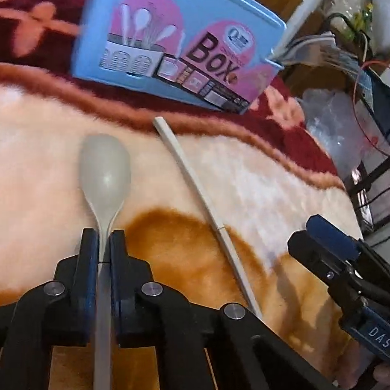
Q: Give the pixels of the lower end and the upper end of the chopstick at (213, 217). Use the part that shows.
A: (260, 321) and (156, 117)
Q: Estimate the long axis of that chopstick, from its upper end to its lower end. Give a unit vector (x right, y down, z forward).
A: [0.47, 0.86, -0.21]
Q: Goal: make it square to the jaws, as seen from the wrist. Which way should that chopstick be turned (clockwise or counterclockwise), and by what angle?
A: turn it 28° clockwise
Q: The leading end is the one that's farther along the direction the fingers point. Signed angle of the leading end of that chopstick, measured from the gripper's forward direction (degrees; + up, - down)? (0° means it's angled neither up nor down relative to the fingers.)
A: 47
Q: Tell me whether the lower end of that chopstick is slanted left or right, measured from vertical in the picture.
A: right
